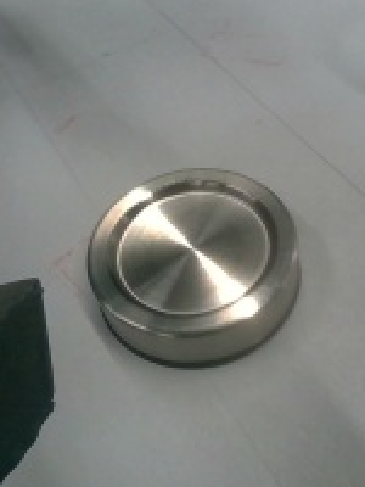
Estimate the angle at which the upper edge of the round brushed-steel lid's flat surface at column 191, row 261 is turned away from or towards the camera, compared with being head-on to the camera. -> Away by 36 degrees.
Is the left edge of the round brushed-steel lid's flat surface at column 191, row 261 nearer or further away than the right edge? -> Further away.
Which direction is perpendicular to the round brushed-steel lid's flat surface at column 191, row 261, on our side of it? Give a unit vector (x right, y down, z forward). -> (-0.17, -0.60, -0.78)
